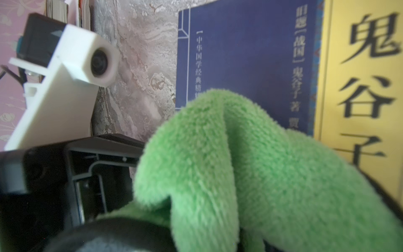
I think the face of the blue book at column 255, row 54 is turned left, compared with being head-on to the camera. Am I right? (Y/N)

Y

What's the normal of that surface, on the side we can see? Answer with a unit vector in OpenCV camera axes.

x=-0.52, y=0.04, z=-0.85

